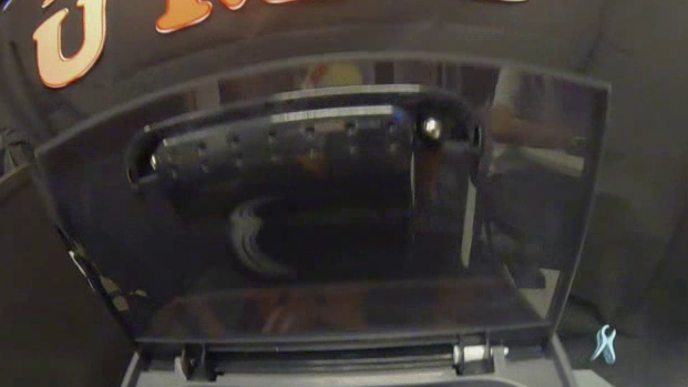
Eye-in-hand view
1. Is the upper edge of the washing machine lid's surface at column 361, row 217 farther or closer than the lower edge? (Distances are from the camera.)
Closer
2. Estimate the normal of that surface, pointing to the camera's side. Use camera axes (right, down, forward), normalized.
(-0.07, 0.39, -0.92)
